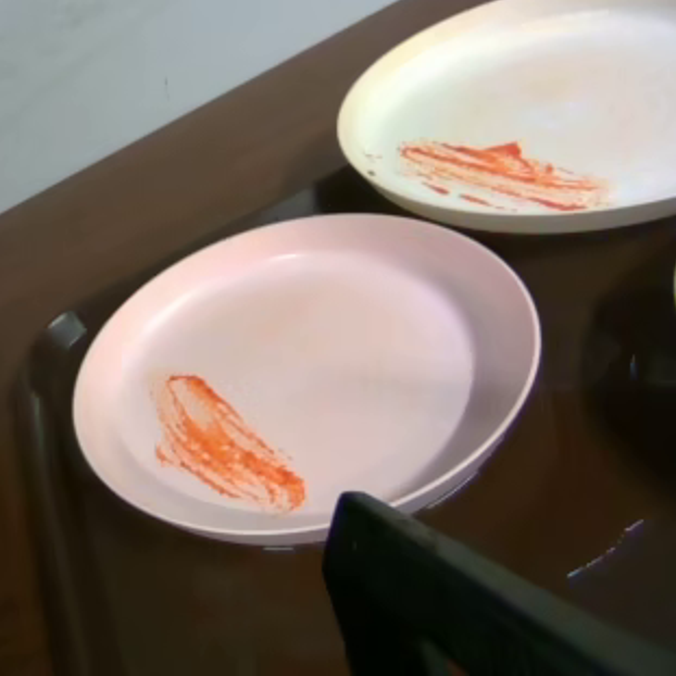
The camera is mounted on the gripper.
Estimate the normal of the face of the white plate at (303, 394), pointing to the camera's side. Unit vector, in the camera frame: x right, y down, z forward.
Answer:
[-0.20, -0.71, -0.68]
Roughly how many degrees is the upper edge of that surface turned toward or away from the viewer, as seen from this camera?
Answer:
42° away
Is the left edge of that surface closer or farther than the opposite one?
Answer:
Farther
